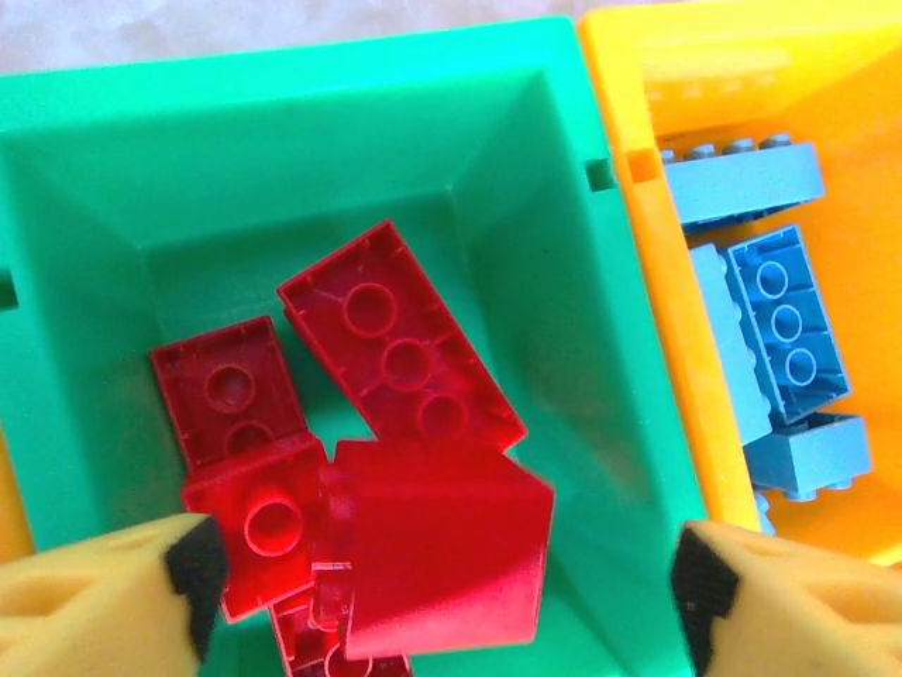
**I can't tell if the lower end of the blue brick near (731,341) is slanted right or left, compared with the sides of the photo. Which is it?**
Right

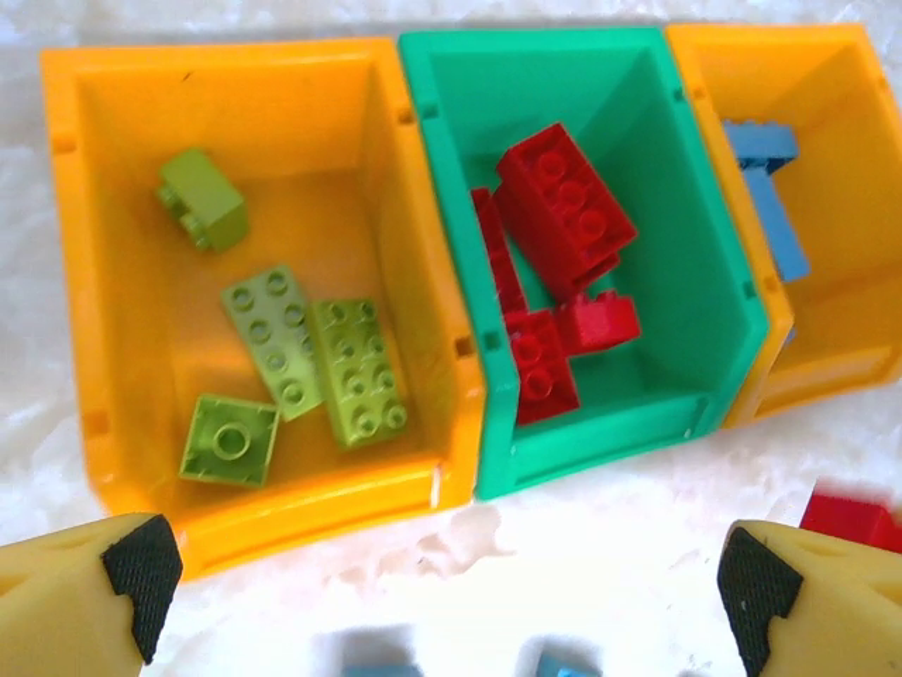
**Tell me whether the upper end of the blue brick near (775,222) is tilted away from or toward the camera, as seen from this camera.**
Away from the camera

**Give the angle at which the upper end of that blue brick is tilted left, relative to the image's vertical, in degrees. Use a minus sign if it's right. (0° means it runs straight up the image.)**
22

